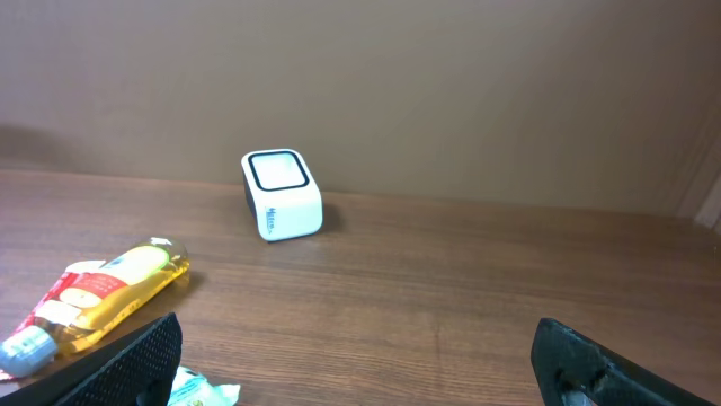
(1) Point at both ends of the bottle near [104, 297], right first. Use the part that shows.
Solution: [181, 243] and [1, 368]
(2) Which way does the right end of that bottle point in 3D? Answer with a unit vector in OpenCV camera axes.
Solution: x=0.37, y=-0.44, z=0.82
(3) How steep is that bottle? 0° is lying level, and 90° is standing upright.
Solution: 3°
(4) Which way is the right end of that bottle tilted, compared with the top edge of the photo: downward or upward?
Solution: Up
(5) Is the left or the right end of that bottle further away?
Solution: Right
